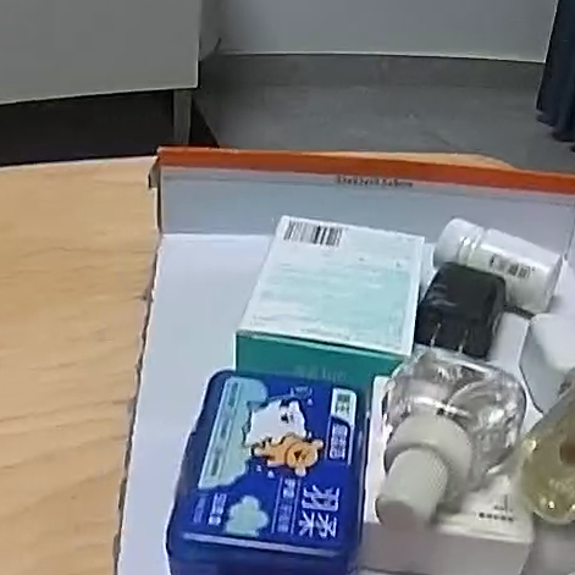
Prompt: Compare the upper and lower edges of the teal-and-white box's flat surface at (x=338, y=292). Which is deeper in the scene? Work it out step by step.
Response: Normal (right, down, forward): [0.05, -0.84, -0.54]
Result: the upper edge

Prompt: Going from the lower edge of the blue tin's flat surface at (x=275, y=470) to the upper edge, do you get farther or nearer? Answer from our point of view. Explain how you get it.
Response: Normal (right, down, forward): [0.06, -0.85, -0.53]
Result: farther

